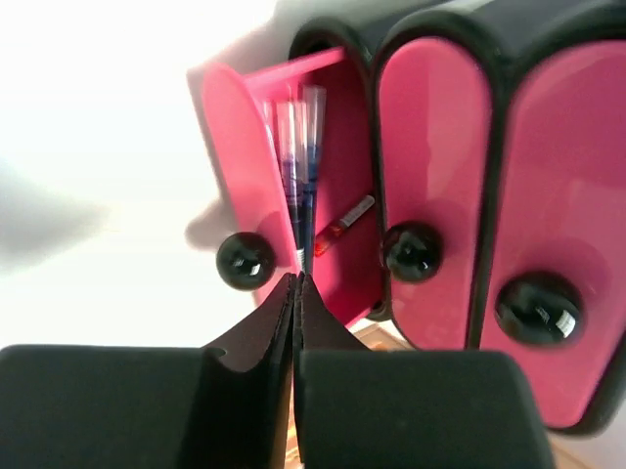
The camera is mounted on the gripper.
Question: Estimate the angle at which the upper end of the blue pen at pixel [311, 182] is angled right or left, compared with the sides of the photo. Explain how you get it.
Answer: Ends: upper [316, 86]; lower [307, 272]
Result: right by 3 degrees

